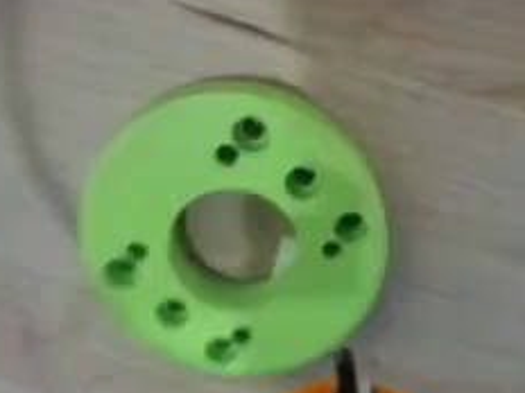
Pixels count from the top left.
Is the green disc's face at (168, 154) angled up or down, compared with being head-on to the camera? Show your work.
Normal (right, down, forward): [-0.06, 0.34, -0.94]
Result: down

